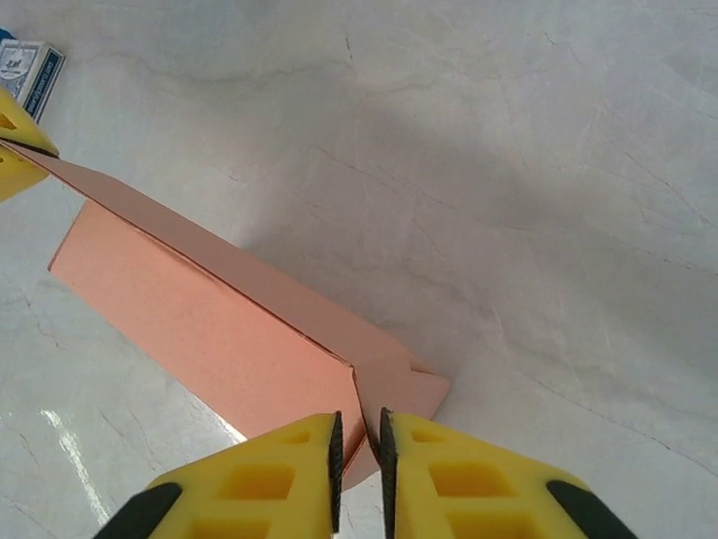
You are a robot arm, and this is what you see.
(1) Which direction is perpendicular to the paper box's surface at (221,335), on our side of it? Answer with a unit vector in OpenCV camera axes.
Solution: x=-0.44, y=-0.05, z=-0.89
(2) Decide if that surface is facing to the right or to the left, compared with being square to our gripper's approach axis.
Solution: To the left.
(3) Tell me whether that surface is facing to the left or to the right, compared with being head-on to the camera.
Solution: To the left.
